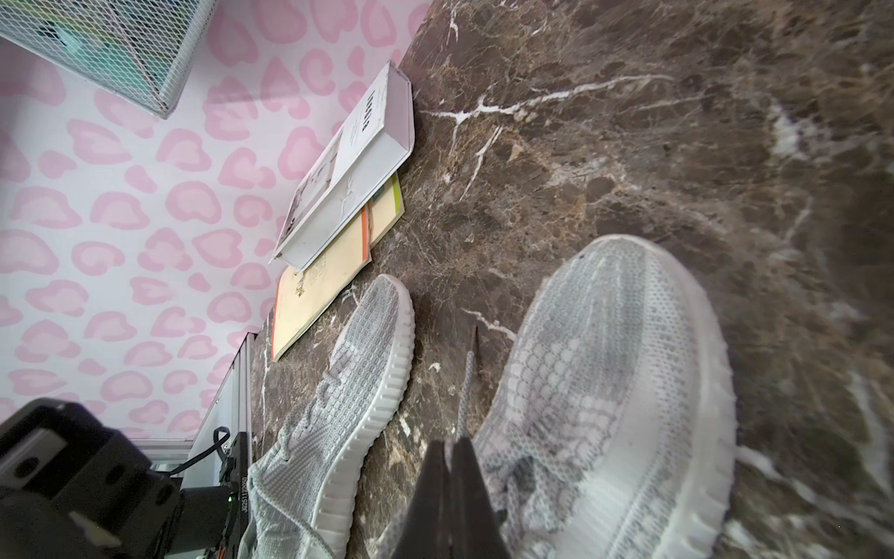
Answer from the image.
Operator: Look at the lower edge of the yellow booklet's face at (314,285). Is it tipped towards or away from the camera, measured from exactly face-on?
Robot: towards
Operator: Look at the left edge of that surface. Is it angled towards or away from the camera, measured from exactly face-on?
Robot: away
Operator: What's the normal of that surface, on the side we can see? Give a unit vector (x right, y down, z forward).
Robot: [-0.67, -0.29, -0.68]
